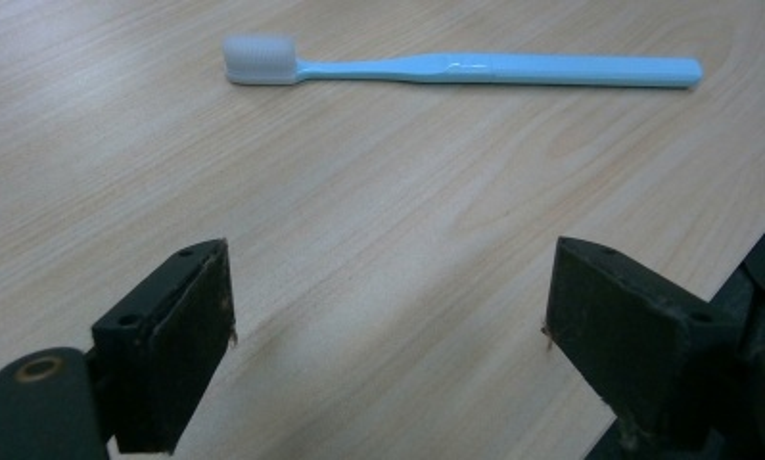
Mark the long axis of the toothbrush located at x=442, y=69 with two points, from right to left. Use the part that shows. x=702, y=72 and x=225, y=67
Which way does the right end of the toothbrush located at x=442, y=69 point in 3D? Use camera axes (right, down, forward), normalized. x=1.00, y=0.00, z=0.08
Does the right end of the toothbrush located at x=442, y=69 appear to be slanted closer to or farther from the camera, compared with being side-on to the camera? Farther from the camera.
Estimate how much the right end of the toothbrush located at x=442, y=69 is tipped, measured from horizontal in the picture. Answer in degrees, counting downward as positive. 1
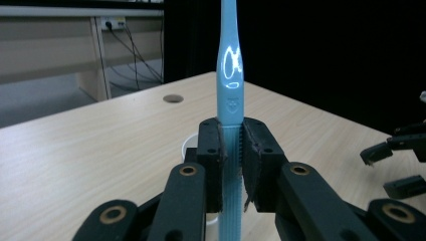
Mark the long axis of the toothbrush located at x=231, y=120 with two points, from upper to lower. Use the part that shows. x=230, y=0 and x=232, y=240
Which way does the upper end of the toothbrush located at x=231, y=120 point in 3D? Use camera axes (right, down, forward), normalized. x=-0.02, y=-0.99, z=-0.12
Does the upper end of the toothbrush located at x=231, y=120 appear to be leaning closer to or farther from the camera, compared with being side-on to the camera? Closer to the camera.
